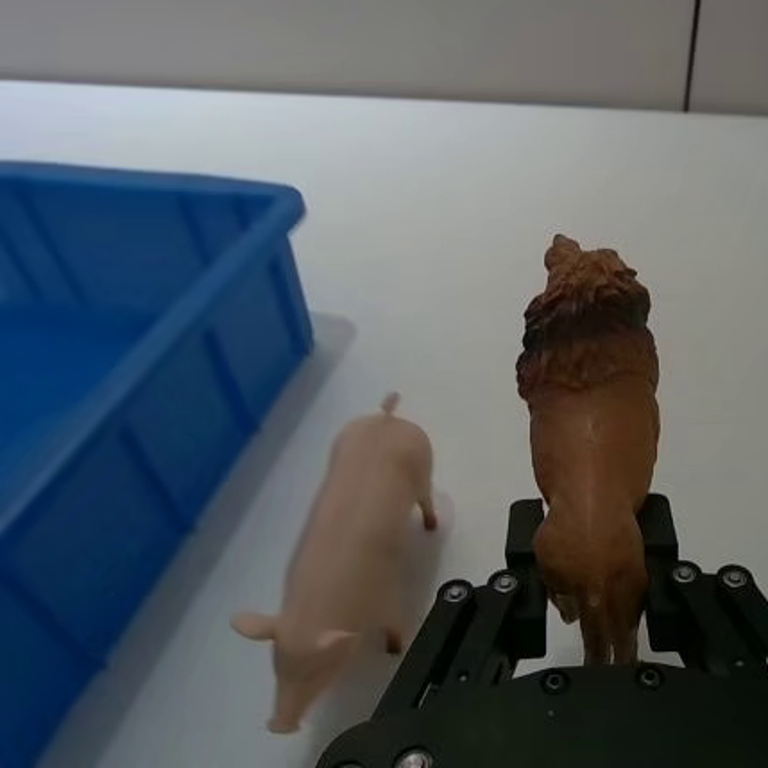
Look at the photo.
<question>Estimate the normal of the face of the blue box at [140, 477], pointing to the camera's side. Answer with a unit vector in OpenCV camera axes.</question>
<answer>x=0.94, y=0.17, z=-0.30</answer>
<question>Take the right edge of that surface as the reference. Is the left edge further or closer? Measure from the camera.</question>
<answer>closer</answer>
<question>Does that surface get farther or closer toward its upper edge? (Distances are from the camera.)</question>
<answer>closer</answer>
